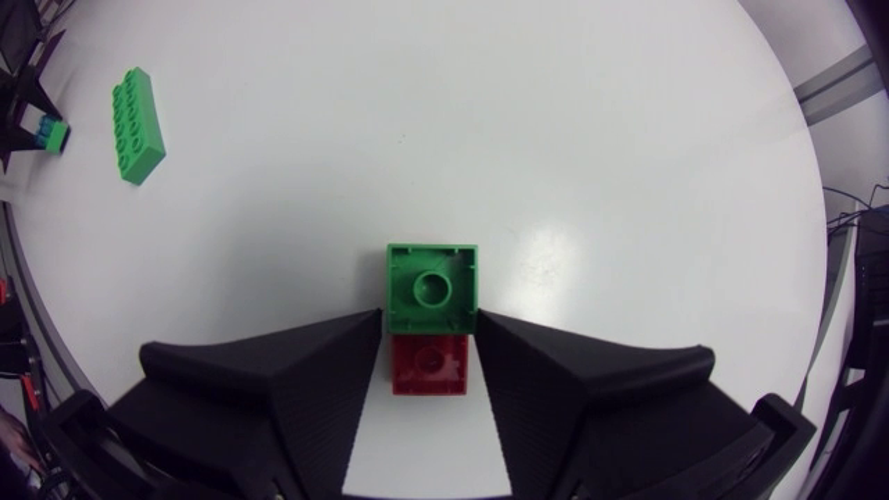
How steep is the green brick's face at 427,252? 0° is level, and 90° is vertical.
3 degrees.
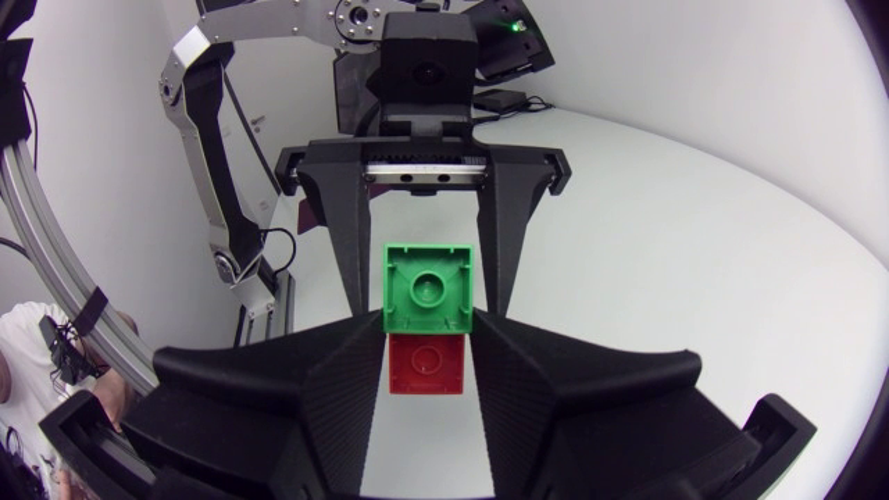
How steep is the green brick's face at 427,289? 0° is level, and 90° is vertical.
55 degrees.
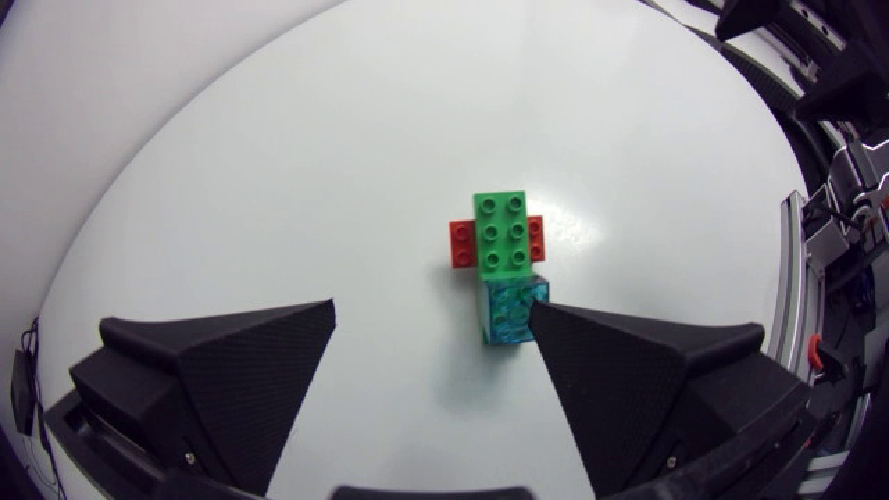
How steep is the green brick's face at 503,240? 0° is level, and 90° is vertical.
27 degrees.
